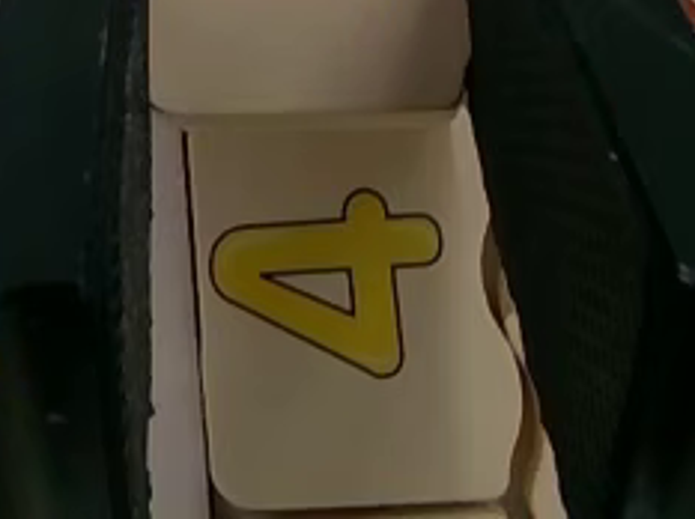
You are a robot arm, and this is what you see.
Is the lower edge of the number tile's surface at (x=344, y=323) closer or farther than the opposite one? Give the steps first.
Normal (right, down, forward): x=0.01, y=0.11, z=-0.99
Result: Farther

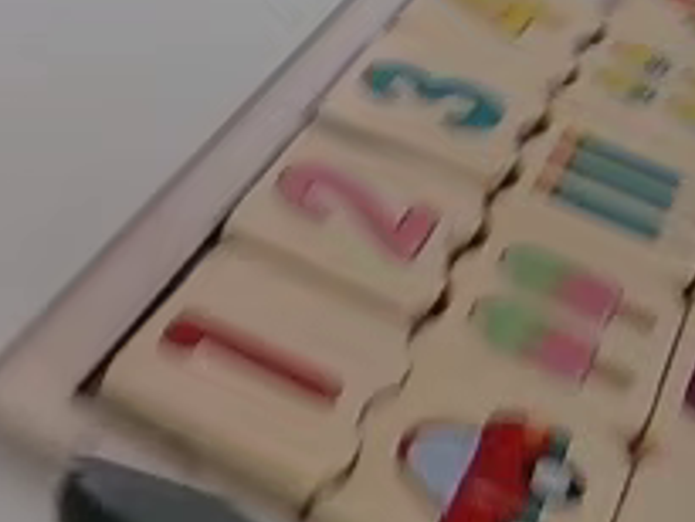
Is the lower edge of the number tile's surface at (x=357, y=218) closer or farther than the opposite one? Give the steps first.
Normal (right, down, forward): x=0.31, y=-0.77, z=-0.56
Result: Closer

